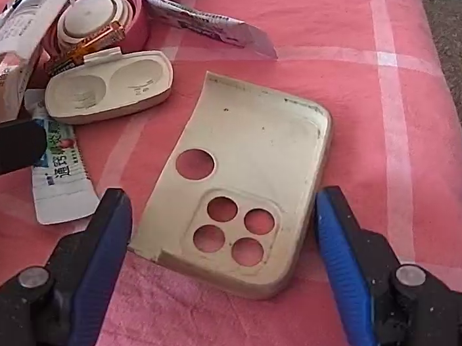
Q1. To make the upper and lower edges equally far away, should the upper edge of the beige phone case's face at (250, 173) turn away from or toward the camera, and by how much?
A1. turn it 33 degrees toward the camera

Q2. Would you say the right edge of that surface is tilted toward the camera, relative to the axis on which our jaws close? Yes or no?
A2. yes

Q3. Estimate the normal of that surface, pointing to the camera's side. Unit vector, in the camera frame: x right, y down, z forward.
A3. x=-0.13, y=-0.54, z=-0.83

